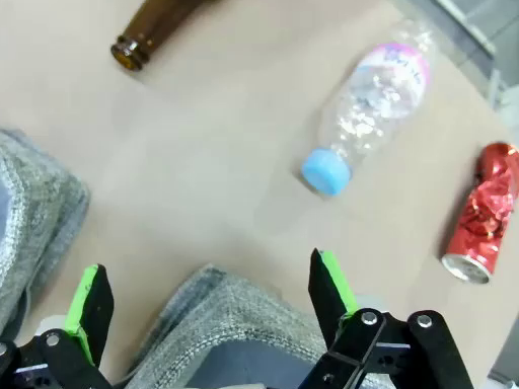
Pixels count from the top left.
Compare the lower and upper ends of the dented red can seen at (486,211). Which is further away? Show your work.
Ends: upper (506,143); lower (459,278)
Axis, lower to upper (right, down, forward): [0.53, -0.82, 0.22]
Result: upper

